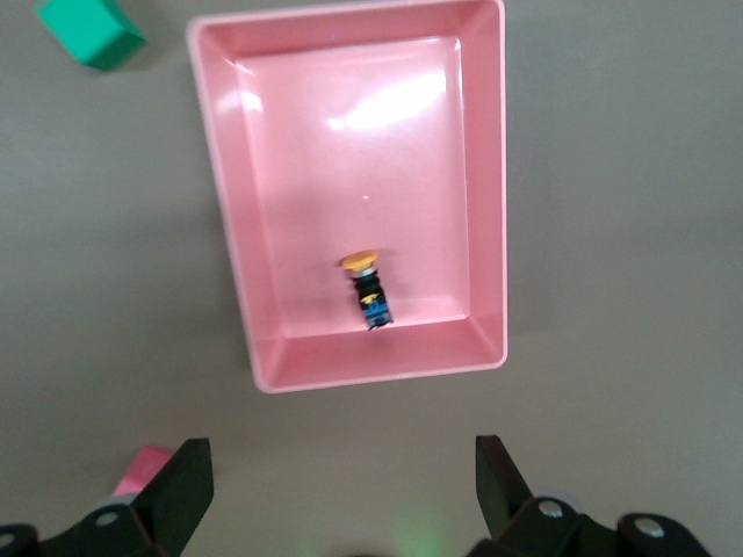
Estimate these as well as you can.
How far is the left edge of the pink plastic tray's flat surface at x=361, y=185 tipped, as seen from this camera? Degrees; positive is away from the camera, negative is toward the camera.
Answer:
-1
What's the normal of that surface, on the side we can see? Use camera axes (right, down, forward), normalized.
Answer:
[0.03, 0.31, -0.95]
